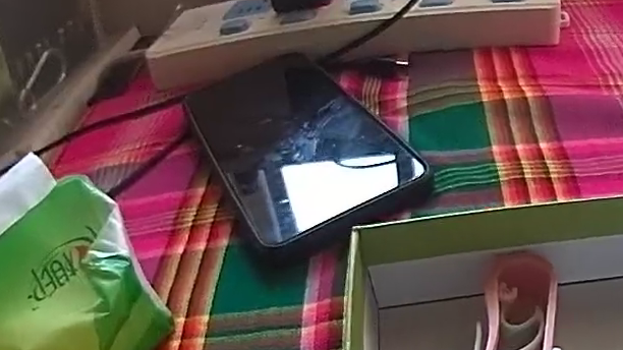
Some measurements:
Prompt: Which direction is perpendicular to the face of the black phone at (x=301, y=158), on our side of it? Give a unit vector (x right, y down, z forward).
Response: (-0.22, -0.79, -0.56)

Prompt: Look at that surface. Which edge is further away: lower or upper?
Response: Upper.

